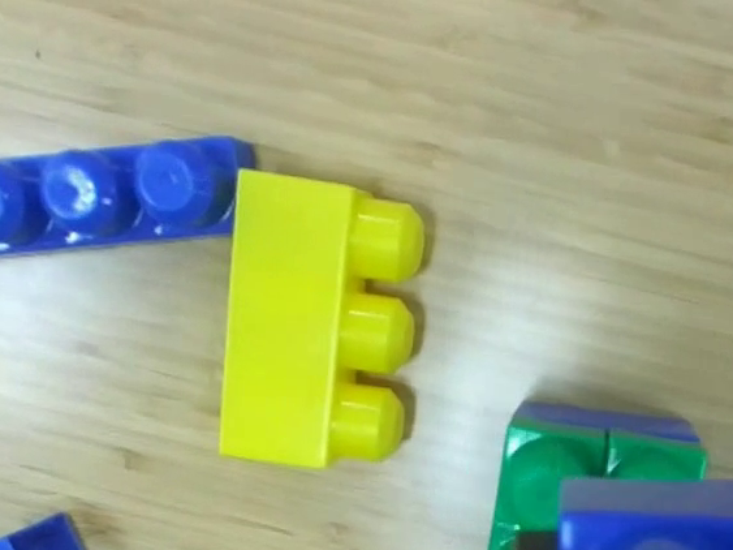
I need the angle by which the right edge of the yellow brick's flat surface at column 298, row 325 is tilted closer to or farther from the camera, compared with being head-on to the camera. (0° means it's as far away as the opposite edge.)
closer to the camera by 17°
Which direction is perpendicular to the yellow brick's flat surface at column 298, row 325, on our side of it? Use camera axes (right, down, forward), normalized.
x=-0.22, y=0.03, z=-0.97
